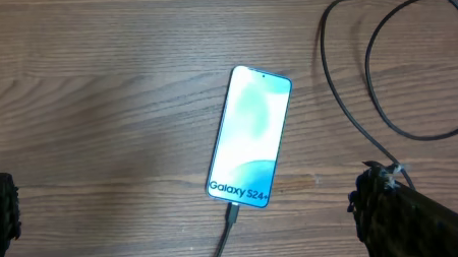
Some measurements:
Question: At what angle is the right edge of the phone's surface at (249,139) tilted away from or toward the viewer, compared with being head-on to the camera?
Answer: away by 16 deg

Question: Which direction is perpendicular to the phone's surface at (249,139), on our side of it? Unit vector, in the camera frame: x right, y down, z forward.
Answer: [0.22, 0.05, -0.97]

